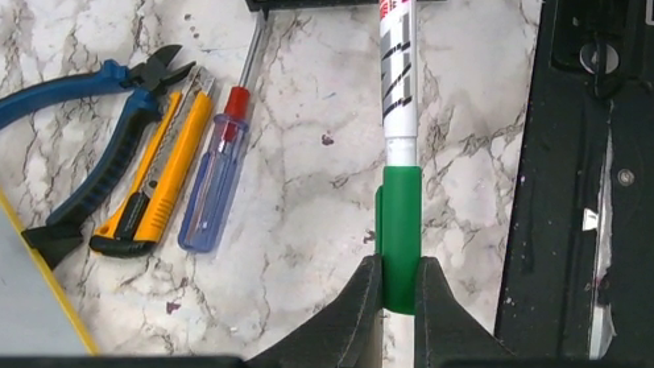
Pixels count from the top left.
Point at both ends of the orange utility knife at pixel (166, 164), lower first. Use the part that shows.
(124, 261) and (206, 70)

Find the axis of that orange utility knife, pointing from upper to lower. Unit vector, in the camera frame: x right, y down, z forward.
(-0.28, 0.90, -0.33)

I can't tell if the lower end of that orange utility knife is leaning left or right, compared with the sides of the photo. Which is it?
Left.

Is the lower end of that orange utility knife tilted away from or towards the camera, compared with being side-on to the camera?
Towards.

